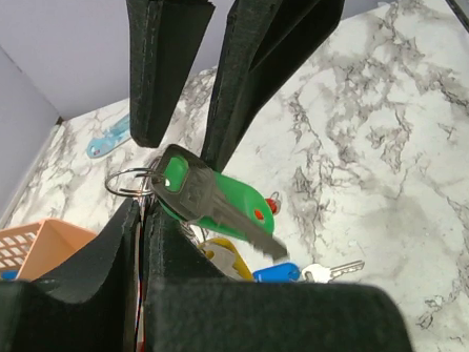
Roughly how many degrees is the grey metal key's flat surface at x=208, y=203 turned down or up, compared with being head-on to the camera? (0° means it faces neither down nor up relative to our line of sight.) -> up by 22°
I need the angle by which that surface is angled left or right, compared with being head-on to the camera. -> right by 32°
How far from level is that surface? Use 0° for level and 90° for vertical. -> 58°
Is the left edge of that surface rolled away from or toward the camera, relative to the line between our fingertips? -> toward
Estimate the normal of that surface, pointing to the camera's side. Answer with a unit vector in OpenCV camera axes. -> [0.55, -0.38, -0.74]
